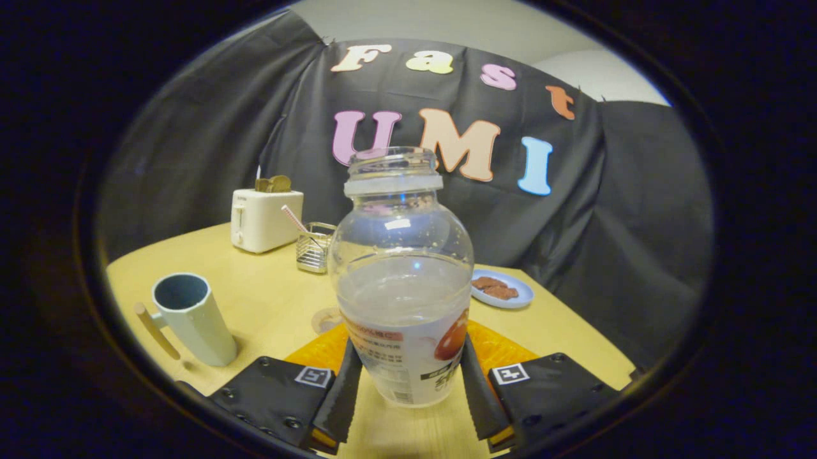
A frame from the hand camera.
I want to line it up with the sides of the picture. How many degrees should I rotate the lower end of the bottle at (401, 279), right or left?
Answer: turn it left by 7 degrees
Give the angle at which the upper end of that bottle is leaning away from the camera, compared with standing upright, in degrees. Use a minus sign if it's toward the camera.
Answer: 9
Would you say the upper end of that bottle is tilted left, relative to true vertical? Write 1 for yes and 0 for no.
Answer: 1
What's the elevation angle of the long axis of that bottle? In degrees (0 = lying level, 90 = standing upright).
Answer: 70 degrees
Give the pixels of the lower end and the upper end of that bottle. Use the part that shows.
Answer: (420, 407) and (388, 147)
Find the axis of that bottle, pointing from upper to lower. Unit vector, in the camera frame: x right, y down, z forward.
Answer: (0.09, 1.00, 0.00)
